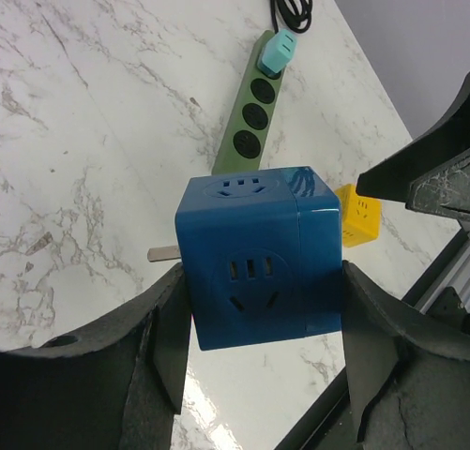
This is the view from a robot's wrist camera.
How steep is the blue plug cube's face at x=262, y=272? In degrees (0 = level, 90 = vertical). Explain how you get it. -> Normal (right, down, forward): (0.00, 0.32, -0.95)
Up: (0.46, -0.27, -0.85)
Result: 44°
